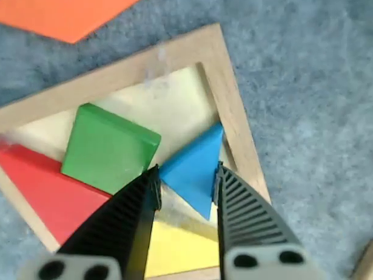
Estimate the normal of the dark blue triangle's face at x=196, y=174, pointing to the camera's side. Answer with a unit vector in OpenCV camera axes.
x=-0.04, y=0.43, z=-0.90
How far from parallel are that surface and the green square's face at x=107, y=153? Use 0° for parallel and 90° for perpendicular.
3 degrees
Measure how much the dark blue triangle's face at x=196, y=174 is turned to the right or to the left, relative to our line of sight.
left by 1 degree
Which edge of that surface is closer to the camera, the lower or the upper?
upper
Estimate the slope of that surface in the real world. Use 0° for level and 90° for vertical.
3 degrees
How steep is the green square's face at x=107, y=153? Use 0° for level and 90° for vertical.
1 degree
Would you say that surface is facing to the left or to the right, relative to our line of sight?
left
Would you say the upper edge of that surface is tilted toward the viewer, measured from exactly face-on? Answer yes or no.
yes
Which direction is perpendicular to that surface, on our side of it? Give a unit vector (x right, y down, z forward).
x=-0.09, y=0.44, z=-0.89
